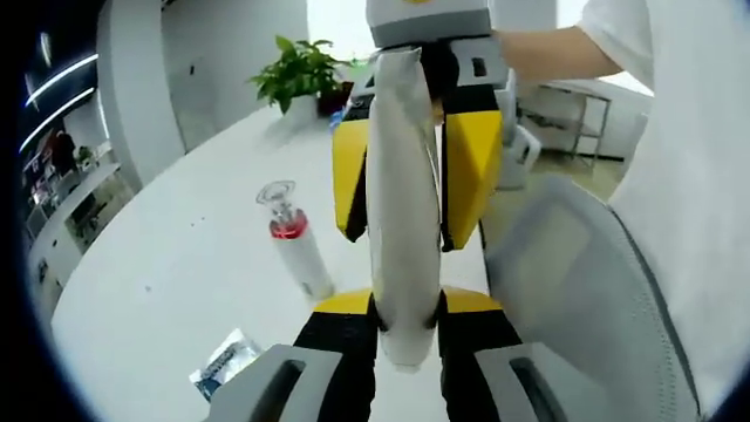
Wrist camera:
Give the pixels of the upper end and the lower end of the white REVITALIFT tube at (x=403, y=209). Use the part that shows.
(x=395, y=50) and (x=410, y=368)
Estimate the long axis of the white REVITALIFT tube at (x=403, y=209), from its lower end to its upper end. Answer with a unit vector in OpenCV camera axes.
x=-0.07, y=-0.94, z=-0.32
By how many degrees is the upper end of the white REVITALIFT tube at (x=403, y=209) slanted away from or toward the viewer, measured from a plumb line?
19 deg away
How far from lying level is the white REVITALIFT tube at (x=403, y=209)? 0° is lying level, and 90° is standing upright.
71 deg
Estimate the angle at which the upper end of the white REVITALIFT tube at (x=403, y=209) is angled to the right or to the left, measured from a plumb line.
0 deg
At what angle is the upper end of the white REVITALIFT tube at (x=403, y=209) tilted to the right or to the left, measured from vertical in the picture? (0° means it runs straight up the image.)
3 deg left
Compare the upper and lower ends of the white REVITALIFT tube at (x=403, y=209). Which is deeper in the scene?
lower
